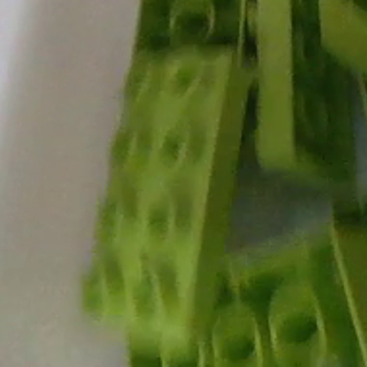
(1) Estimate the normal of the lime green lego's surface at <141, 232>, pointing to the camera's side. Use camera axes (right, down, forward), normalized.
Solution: (-0.55, -0.14, -0.82)
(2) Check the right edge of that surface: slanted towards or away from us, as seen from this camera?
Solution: towards us
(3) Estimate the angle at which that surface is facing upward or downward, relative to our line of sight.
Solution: upward by 7°
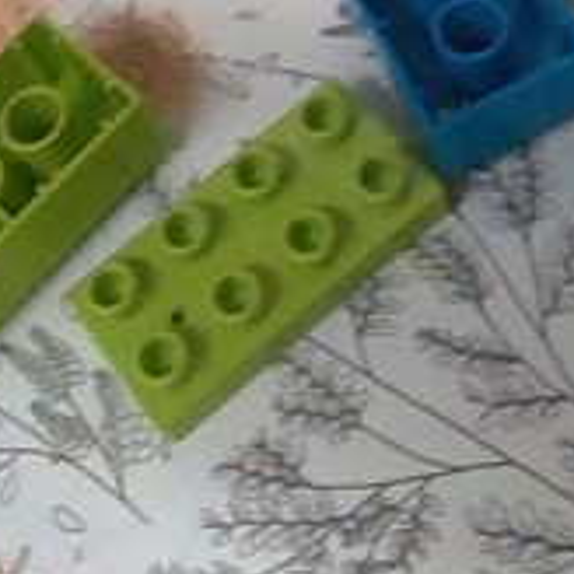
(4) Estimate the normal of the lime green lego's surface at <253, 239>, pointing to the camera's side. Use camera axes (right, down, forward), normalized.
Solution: (-0.20, -0.33, -0.92)
